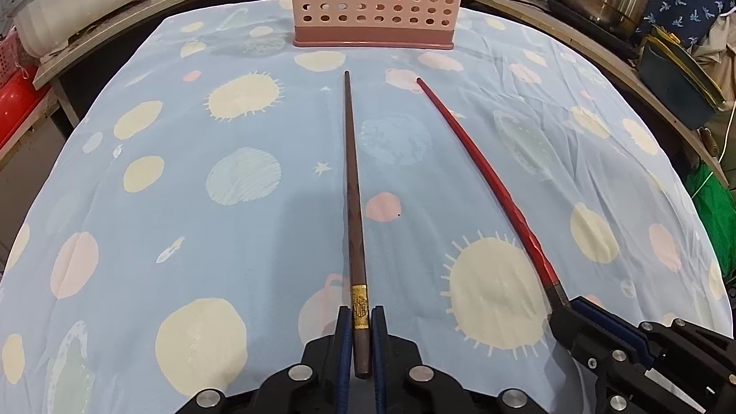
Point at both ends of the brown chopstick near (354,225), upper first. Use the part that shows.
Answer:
(346,71) and (364,379)
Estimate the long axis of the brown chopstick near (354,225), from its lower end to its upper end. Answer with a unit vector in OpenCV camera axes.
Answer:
x=-0.07, y=-0.77, z=0.63
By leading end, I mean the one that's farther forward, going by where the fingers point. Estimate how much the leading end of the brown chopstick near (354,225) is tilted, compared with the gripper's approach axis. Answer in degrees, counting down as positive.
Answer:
-41
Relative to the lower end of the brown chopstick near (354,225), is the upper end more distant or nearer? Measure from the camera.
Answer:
more distant
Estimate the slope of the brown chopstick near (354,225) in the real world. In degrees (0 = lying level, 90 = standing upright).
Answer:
2°
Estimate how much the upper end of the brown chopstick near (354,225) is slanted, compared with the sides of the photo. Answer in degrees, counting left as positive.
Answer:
3
